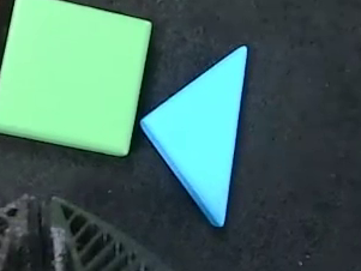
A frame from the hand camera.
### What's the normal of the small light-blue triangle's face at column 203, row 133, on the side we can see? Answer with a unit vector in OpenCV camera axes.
[0.24, -0.08, -0.97]

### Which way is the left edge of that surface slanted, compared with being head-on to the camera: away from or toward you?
Toward.

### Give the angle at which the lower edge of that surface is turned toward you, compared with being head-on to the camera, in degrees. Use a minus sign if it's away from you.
5

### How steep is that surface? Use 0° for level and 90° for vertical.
2°.

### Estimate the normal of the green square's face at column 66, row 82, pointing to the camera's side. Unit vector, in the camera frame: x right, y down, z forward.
[0.26, -0.07, -0.96]

